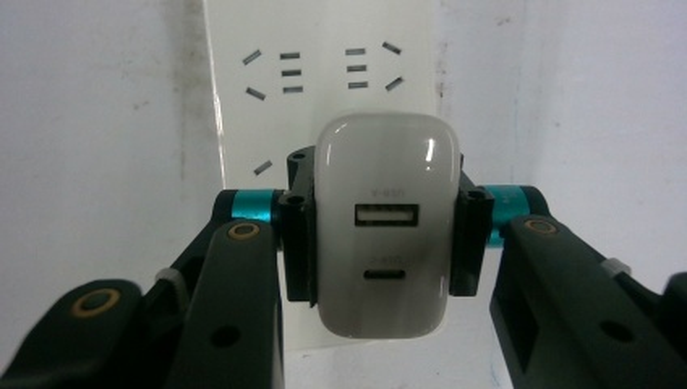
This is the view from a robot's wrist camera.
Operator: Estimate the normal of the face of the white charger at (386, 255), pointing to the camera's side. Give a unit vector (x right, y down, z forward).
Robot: [-0.03, 0.22, -0.98]
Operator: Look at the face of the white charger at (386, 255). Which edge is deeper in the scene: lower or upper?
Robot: lower
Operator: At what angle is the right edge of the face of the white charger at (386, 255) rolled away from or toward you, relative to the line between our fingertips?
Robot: toward by 2°
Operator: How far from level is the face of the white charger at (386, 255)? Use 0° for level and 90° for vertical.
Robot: 9°
